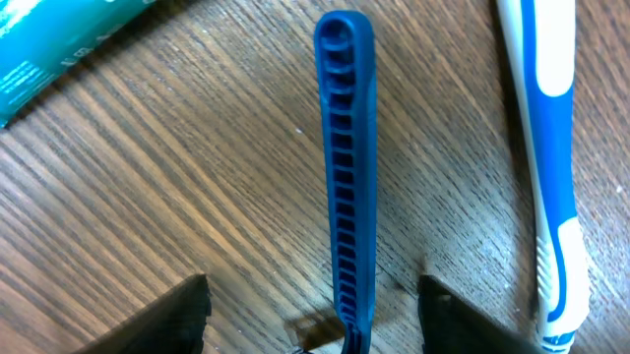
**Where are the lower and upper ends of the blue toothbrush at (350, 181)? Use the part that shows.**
(354, 353) and (345, 10)

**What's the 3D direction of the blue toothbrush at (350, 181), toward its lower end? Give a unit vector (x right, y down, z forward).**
[0.07, 0.89, 0.45]

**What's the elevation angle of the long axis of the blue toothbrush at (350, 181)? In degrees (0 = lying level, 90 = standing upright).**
3°

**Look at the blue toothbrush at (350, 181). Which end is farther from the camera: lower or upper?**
the lower end

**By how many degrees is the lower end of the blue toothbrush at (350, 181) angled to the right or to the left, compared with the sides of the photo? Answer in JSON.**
{"direction": "right", "degrees": 1}

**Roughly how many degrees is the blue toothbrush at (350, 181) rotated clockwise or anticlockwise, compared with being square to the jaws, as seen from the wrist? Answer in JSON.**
{"direction": "anticlockwise", "degrees": 5}

